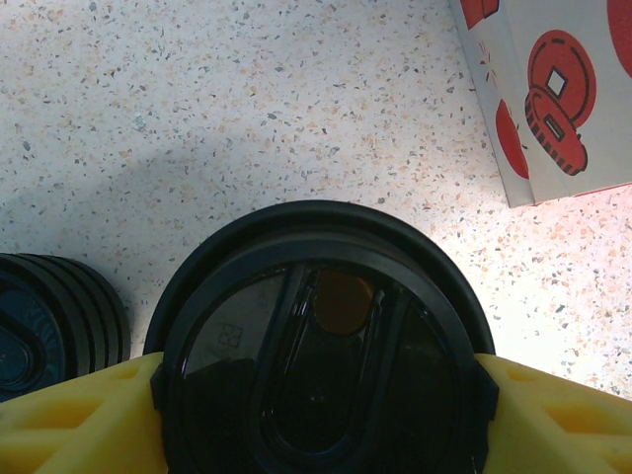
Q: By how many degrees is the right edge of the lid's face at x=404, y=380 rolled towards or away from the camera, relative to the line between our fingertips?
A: Away by 3 deg
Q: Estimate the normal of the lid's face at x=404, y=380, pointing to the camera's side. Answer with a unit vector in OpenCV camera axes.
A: (0.02, -0.04, -1.00)
